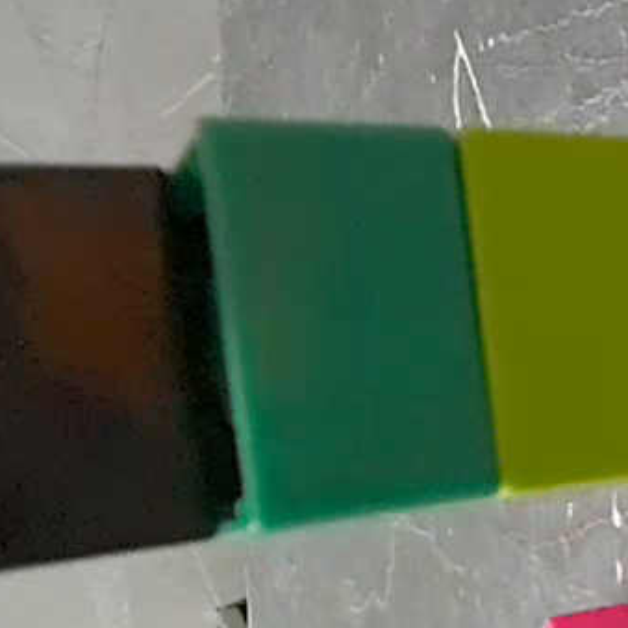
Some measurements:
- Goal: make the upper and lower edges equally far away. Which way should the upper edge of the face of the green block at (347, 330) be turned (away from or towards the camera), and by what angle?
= Turn it towards the camera by 7°
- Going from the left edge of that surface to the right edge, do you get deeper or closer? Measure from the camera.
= Deeper
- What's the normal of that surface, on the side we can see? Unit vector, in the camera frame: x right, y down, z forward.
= [0.22, -0.13, -0.97]
